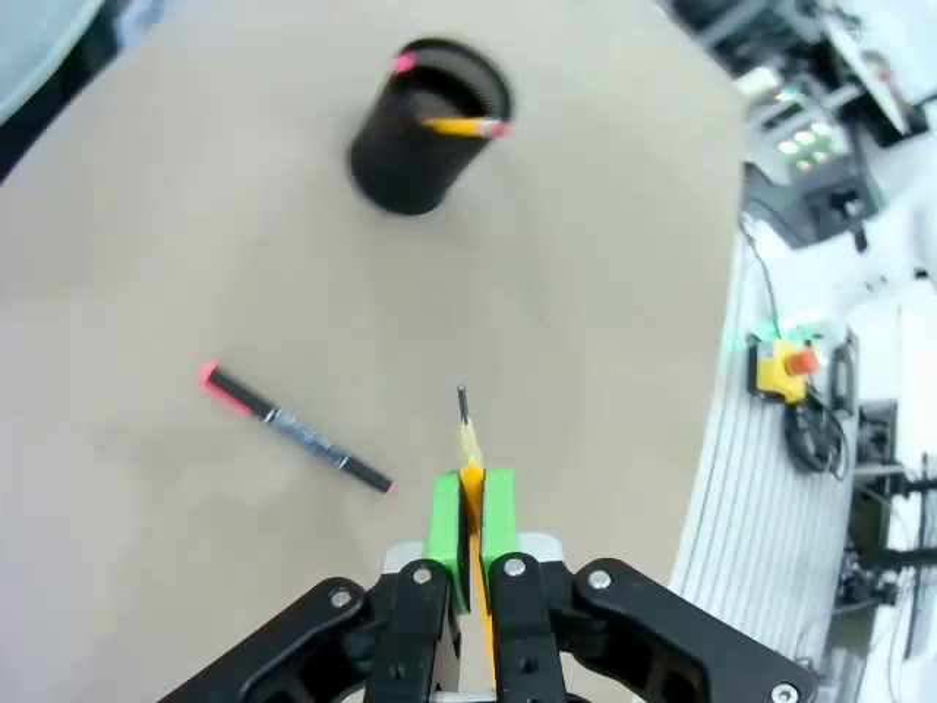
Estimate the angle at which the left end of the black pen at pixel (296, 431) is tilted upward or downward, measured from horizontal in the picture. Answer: up by 32 degrees
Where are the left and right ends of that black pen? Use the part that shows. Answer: (201, 369) and (393, 489)
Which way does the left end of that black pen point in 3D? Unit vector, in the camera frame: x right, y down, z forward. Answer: [-0.80, -0.54, -0.24]
